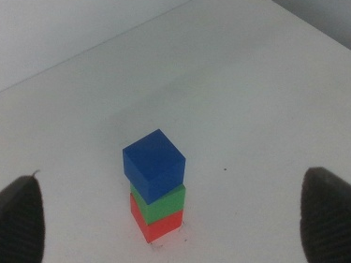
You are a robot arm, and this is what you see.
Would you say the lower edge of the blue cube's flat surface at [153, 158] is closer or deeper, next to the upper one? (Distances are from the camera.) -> Closer.
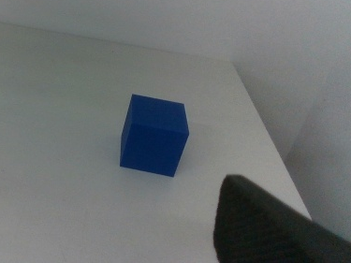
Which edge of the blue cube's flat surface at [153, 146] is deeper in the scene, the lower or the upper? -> Lower.
